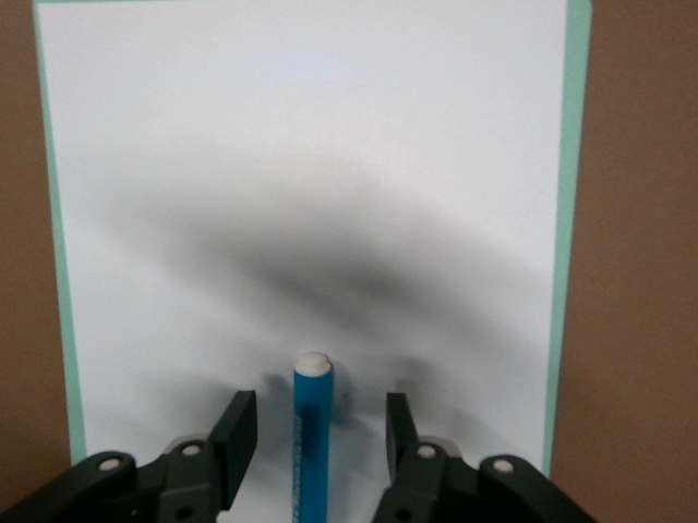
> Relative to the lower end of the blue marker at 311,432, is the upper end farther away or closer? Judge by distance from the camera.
Closer
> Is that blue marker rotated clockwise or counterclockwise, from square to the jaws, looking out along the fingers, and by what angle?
CW by 2 deg
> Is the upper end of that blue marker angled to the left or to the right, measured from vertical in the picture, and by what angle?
Right by 1 deg
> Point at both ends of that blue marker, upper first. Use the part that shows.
313,352 and 310,522
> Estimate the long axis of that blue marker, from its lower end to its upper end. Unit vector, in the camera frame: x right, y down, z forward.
[0.03, -0.99, -0.13]
